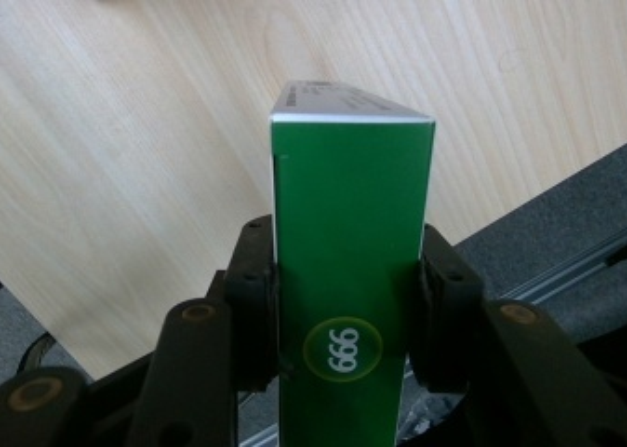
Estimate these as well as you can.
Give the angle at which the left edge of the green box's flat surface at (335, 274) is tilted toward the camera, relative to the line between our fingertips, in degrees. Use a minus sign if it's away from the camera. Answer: 2
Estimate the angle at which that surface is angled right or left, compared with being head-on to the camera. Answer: 7 degrees right
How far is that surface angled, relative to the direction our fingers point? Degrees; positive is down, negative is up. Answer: 2
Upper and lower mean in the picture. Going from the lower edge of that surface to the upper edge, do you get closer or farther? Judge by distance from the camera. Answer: closer
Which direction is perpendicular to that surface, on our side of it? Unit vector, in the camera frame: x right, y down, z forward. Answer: x=0.06, y=0.34, z=-0.94
